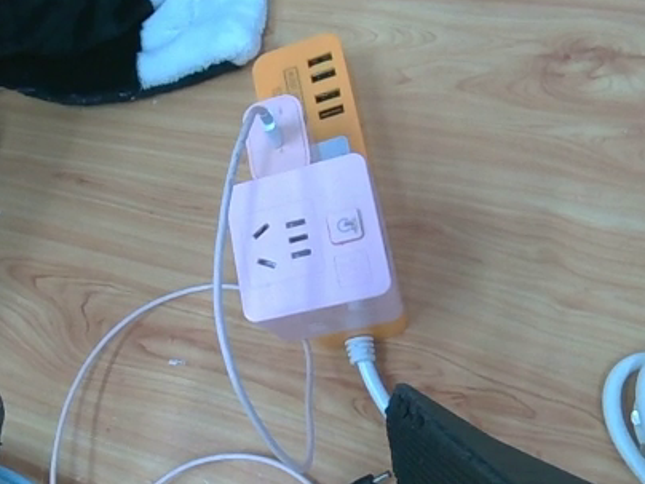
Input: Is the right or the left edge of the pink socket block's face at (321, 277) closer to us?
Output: right
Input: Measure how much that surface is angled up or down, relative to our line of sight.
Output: 14 degrees up
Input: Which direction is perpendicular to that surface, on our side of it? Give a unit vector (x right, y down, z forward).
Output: x=-0.18, y=-0.28, z=-0.94
